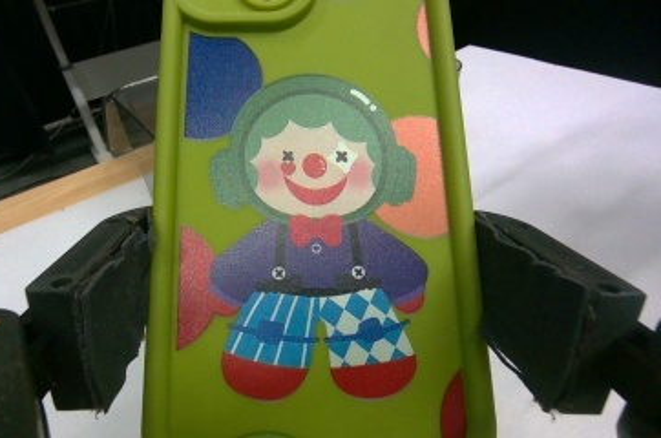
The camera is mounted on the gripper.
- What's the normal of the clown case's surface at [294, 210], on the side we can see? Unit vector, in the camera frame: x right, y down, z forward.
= [0.13, -0.18, -0.98]
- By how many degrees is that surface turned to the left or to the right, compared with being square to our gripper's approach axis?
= 1 deg left
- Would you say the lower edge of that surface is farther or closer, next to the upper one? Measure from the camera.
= Closer
